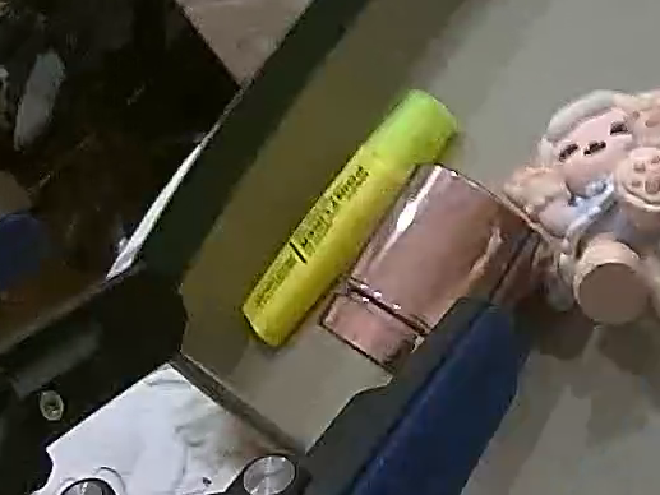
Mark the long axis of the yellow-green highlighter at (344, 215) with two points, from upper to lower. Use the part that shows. (436, 98) and (259, 337)
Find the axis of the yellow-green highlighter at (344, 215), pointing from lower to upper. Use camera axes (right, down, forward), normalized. (0.62, -0.78, -0.10)
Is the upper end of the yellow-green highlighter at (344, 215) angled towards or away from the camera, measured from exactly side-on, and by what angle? Towards the camera by 4°.
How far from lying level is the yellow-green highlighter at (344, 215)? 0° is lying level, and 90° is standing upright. 5°.
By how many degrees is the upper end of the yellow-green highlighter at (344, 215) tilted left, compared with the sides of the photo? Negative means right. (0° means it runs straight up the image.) -37
